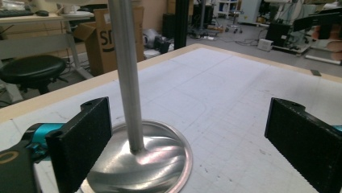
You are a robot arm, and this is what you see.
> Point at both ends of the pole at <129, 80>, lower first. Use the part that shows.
<137, 153> and <120, 0>
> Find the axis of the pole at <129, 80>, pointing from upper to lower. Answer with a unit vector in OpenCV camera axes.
x=-0.03, y=0.86, z=0.52
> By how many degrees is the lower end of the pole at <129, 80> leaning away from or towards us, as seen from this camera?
30° away.
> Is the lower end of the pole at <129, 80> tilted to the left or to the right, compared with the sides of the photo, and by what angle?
6° right.
